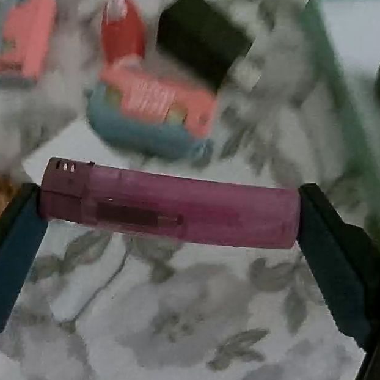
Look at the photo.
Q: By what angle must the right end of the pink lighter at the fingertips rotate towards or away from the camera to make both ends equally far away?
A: turn it towards the camera by 2°
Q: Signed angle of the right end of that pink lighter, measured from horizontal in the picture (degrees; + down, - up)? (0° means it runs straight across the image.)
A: 8
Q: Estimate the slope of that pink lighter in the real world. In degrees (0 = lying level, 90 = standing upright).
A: 0°
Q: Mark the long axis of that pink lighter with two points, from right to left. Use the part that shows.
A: [299, 223] and [41, 185]
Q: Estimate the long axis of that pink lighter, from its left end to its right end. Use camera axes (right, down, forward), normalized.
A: (0.99, 0.14, 0.07)
